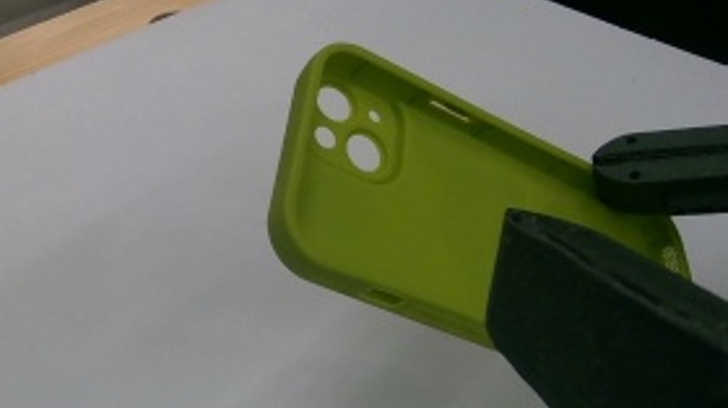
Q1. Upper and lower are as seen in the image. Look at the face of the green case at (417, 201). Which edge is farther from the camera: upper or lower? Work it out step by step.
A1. Normal (right, down, forward): (0.59, -0.36, -0.72)
Result: Upper.

